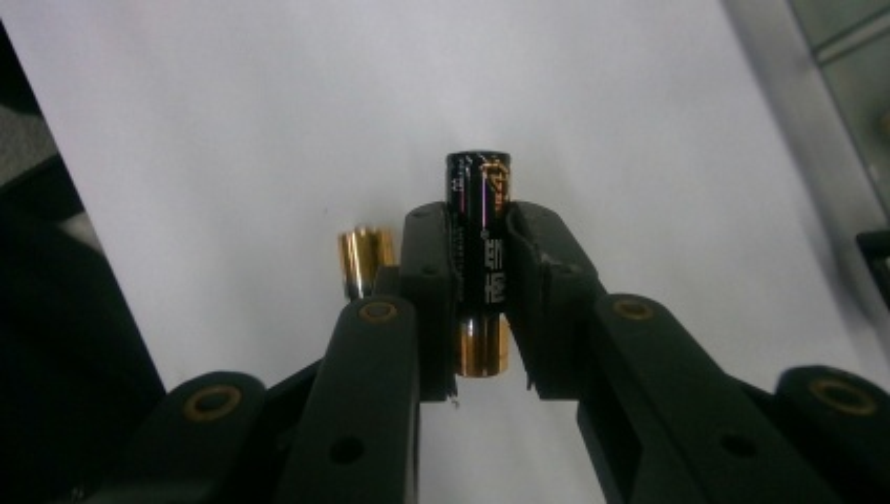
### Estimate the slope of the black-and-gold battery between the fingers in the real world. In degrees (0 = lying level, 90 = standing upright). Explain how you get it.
Ends: lower x=483, y=377; upper x=482, y=152
Axis, upper to lower (right, down, forward): x=0.01, y=0.99, z=0.11
Up: x=-0.08, y=0.06, z=-0.99
Result: 2°.

